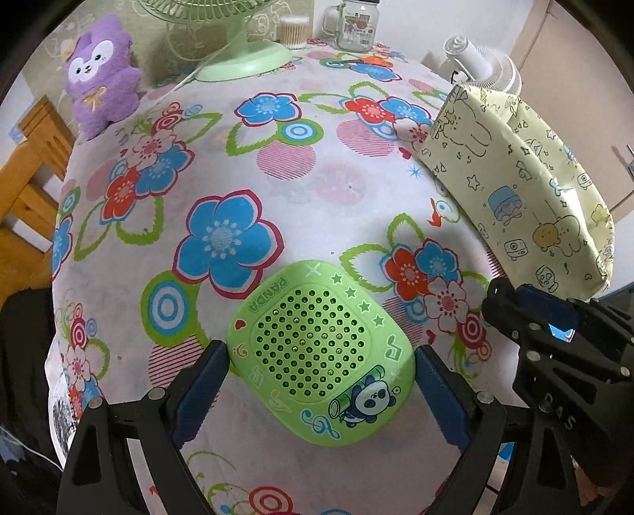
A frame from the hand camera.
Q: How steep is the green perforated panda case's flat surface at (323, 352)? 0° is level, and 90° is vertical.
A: 4°
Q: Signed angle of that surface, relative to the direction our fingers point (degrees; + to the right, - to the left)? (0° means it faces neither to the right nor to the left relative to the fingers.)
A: -1
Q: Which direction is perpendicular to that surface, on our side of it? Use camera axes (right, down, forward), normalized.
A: (-0.02, -0.38, -0.92)
